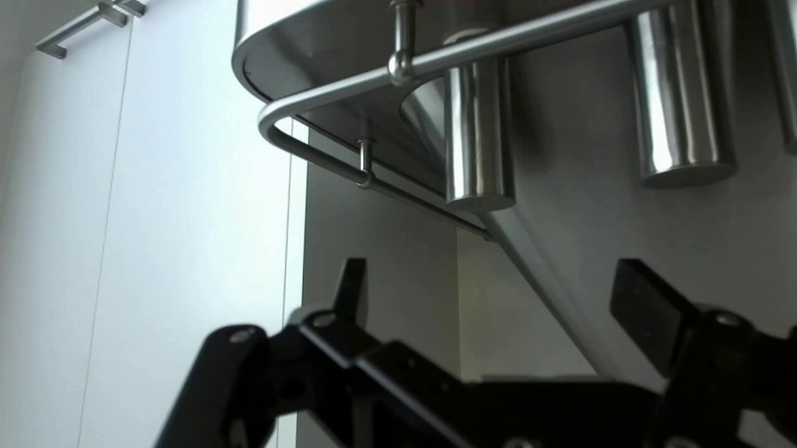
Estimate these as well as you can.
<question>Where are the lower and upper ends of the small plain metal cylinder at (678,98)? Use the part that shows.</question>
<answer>(687,186) and (669,4)</answer>
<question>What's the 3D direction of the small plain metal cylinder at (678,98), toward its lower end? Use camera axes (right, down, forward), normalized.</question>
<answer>x=-0.03, y=0.98, z=-0.21</answer>
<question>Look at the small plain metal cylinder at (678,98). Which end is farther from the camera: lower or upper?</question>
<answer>The upper end</answer>
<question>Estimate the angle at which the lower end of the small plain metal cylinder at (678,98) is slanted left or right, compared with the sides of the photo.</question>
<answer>Right by 6 degrees</answer>
